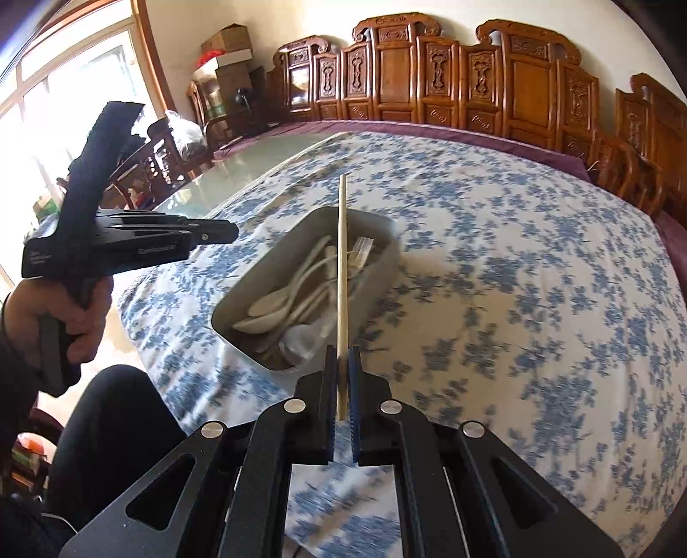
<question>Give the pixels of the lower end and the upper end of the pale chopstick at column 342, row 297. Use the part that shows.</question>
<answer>column 342, row 420 and column 342, row 174</answer>
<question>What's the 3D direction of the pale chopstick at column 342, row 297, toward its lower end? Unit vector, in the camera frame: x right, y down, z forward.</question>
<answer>(0.00, 0.80, -0.60)</answer>
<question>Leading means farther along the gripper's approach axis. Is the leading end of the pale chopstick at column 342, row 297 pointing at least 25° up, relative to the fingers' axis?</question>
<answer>Yes</answer>
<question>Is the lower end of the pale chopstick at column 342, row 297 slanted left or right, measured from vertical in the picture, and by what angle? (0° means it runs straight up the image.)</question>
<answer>0°</answer>
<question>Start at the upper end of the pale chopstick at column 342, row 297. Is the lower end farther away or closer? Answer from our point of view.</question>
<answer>Closer</answer>
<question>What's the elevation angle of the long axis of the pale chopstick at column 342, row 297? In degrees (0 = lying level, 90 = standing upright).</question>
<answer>7°</answer>
